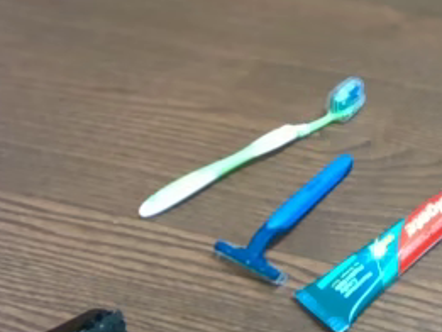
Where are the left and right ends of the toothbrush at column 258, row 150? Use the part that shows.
column 137, row 210 and column 369, row 95
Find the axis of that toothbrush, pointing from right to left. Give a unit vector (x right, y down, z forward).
x=-0.81, y=0.41, z=-0.43
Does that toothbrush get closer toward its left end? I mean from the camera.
yes
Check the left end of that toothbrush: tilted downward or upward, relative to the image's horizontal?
down
